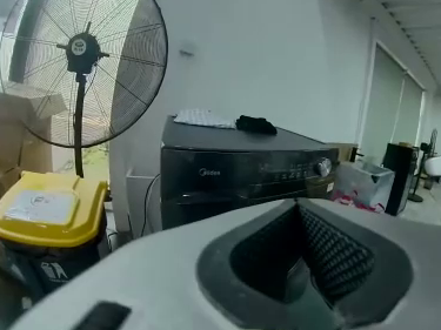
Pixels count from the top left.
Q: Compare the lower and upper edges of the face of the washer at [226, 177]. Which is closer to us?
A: upper
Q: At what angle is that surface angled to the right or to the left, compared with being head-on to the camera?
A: right by 19 degrees
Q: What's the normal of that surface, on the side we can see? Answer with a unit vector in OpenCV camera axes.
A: [0.26, 0.36, -0.89]
